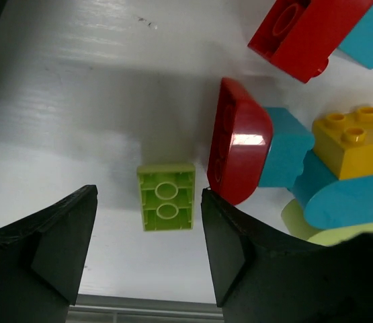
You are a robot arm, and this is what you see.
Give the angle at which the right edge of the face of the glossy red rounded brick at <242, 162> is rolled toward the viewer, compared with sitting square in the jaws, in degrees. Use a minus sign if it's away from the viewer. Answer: 0
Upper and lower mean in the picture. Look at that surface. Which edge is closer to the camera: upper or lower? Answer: Upper.
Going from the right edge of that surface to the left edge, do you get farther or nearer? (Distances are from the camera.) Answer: Nearer.
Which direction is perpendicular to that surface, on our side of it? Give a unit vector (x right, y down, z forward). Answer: x=0.09, y=0.58, z=-0.81
